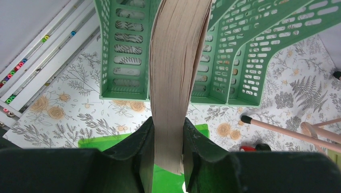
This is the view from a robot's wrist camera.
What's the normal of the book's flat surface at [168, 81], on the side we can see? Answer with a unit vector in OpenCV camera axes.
[-0.04, 0.34, -0.94]

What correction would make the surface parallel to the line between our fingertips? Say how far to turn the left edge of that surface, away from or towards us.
Turn it 2° towards us

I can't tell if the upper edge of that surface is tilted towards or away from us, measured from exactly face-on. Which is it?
Towards

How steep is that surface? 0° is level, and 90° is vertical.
17°

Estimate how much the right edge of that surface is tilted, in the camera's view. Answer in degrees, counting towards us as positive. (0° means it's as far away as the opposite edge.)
3

